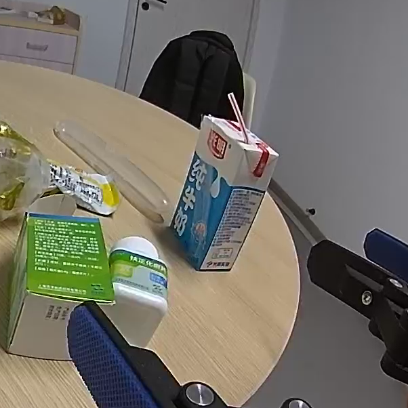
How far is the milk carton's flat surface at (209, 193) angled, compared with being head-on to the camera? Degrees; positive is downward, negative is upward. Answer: -4
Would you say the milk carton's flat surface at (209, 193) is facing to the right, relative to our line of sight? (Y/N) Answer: N
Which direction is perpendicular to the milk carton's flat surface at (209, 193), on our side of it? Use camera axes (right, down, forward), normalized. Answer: [-0.77, -0.03, -0.63]
